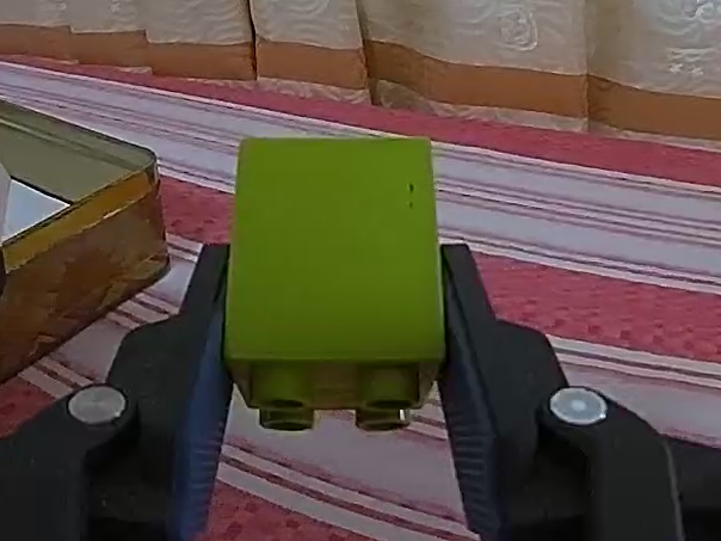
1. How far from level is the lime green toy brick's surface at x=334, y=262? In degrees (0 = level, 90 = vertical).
35°
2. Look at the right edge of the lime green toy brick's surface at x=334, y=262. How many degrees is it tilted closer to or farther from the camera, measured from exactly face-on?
0°
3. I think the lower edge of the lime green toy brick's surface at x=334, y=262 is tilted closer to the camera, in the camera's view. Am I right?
yes
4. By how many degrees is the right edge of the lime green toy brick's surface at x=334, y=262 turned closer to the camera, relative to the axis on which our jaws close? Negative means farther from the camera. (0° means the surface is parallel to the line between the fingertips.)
1
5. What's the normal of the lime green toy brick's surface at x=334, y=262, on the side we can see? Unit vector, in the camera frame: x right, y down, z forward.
[0.03, -0.37, -0.93]
